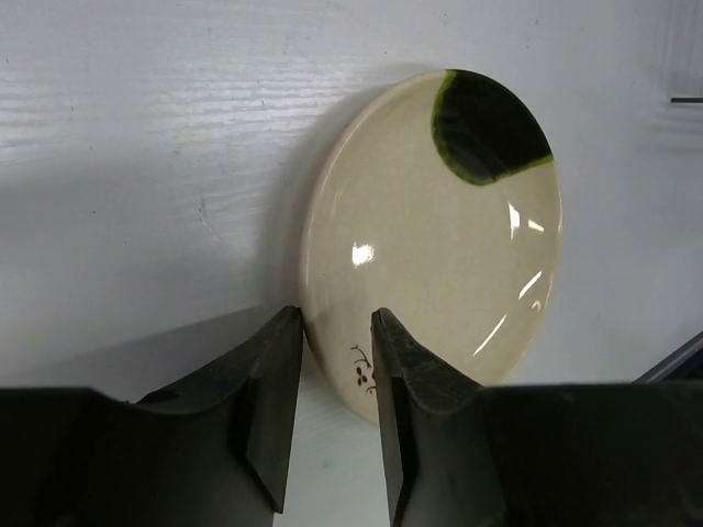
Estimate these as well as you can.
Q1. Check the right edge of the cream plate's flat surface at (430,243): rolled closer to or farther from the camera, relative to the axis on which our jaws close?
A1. Farther.

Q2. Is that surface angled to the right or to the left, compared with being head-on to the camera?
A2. Right.

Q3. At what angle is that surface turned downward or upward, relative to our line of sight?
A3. Down by 11 deg.

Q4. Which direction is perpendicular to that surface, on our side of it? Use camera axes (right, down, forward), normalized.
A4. (0.54, 0.18, -0.83)

